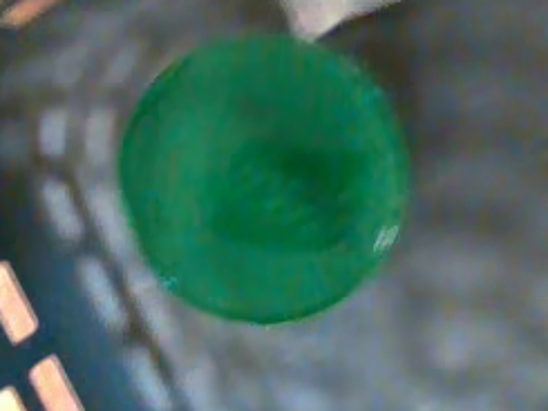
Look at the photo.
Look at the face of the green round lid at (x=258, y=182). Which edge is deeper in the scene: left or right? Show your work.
Normal (right, down, forward): [-0.19, 0.17, -0.97]
Result: left

